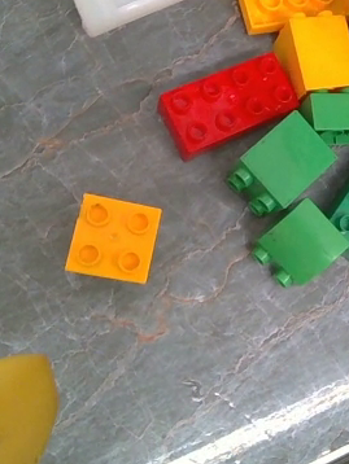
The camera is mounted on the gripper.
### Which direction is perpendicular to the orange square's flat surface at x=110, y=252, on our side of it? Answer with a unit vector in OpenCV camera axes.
[0.09, -0.05, -0.99]

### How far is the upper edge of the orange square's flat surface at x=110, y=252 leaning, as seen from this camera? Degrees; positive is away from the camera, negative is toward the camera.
1

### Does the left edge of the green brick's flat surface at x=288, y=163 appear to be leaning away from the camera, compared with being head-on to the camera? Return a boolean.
False

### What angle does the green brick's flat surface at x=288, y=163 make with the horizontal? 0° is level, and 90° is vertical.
1 degree

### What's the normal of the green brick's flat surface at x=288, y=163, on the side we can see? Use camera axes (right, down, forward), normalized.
[0.09, -0.07, -0.99]

